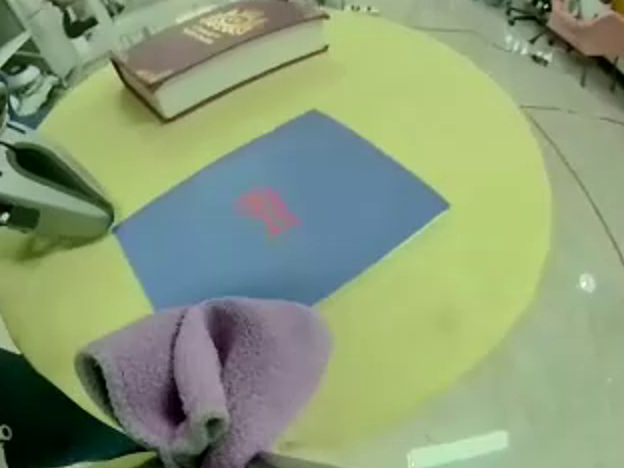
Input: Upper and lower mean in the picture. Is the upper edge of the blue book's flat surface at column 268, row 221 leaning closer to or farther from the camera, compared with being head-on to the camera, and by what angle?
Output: 37° farther
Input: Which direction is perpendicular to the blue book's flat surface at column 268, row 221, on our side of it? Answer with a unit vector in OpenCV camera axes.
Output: [0.03, -0.57, -0.82]
